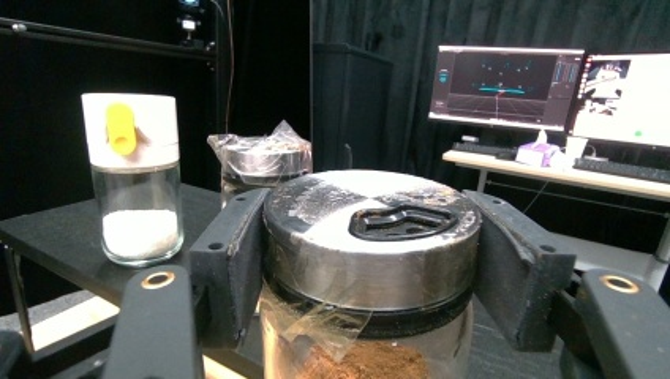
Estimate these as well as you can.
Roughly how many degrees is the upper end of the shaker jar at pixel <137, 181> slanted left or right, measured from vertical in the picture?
left by 4 deg
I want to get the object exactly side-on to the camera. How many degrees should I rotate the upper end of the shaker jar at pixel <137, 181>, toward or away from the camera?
turn it away from the camera by 23 deg
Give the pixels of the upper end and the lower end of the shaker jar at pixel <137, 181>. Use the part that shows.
<131, 94> and <143, 266>
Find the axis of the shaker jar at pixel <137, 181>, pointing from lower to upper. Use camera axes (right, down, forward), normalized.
(0.14, -0.92, -0.37)
